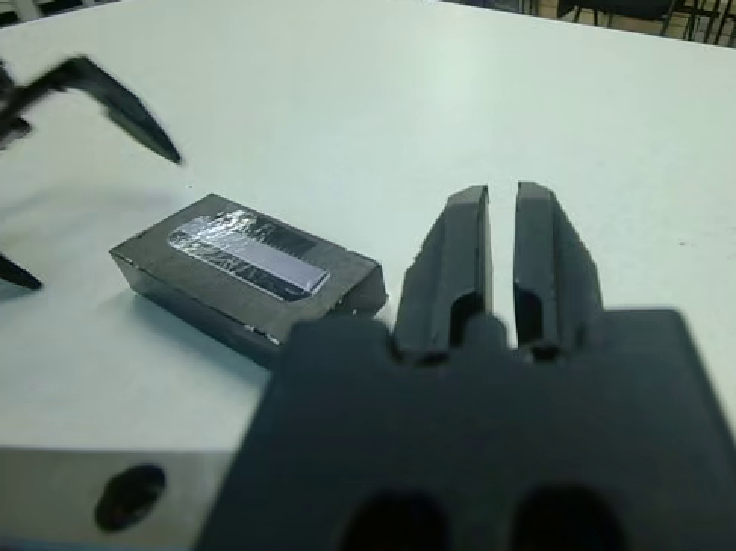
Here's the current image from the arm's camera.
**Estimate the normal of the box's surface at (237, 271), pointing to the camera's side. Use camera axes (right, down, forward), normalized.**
x=-0.15, y=-0.71, z=-0.69

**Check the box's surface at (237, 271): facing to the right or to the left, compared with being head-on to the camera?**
Left

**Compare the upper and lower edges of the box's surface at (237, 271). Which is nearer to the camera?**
Lower

